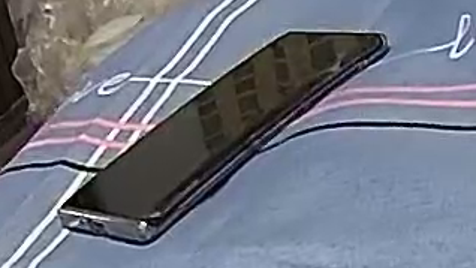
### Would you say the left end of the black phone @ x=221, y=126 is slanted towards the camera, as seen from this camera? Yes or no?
Yes

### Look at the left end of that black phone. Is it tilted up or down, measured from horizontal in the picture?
Down

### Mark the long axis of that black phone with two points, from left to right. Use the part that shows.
x=75, y=243 and x=377, y=23

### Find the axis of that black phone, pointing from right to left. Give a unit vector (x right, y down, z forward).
[-0.73, 0.49, -0.47]

